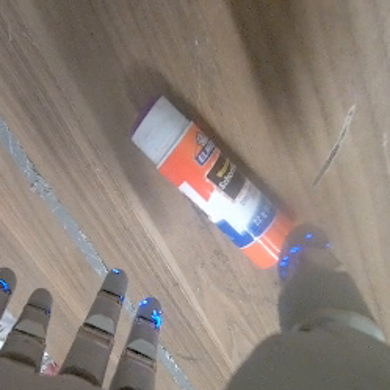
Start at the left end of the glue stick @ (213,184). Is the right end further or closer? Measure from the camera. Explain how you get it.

Ends: right (286,254); left (141,113)
Axis, left to right (right, down, forward): x=0.74, y=0.66, z=0.15
Result: Further

